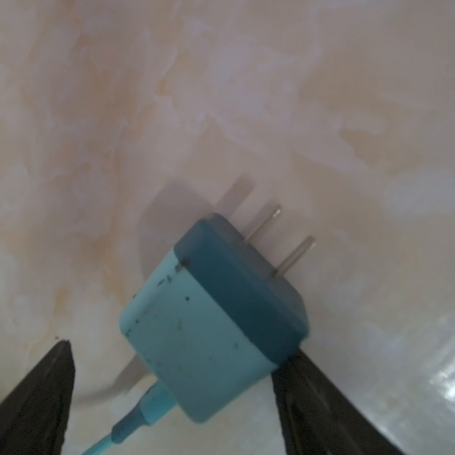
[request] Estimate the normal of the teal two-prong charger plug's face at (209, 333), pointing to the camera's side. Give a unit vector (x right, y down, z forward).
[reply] x=-0.17, y=0.15, z=-0.97
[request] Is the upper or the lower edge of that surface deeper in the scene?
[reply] the lower edge
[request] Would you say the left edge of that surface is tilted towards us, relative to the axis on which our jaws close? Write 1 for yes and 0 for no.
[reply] 0
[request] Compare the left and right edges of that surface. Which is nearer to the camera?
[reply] the right edge
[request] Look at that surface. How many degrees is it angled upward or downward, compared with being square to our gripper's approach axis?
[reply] 24° upward
